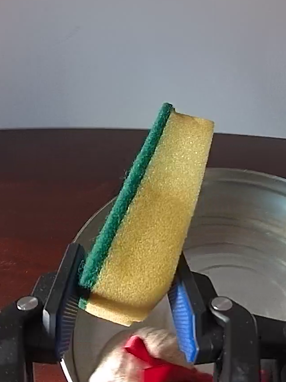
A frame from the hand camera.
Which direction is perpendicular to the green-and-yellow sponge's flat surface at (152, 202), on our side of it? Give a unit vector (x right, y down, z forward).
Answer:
[0.20, -0.51, -0.84]
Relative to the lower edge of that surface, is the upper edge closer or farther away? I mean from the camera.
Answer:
Farther away
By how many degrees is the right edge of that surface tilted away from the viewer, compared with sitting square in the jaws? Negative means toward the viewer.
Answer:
7
